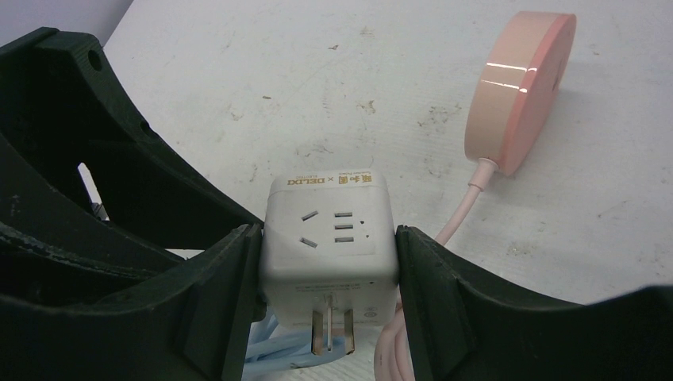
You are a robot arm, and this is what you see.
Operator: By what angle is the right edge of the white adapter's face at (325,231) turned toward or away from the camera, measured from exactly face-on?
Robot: 7° toward.
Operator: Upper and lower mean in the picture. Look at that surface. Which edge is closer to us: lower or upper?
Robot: Lower.
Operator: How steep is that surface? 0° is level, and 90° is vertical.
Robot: 23°.
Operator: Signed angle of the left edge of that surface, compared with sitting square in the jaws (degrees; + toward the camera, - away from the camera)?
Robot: -5
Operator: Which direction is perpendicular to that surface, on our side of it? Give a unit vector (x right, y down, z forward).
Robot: (-0.08, -0.66, -0.75)
